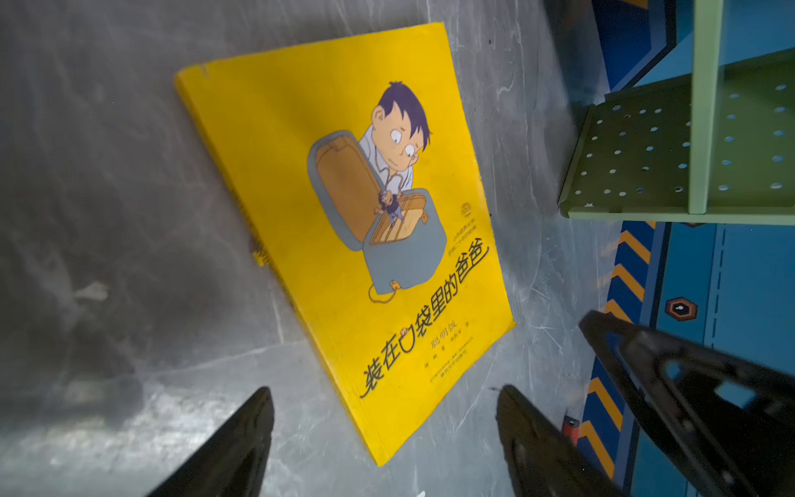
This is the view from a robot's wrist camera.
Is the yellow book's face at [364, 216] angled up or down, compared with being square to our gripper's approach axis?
Up
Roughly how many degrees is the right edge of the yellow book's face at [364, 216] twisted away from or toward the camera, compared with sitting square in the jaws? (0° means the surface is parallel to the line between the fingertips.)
38° away from the camera
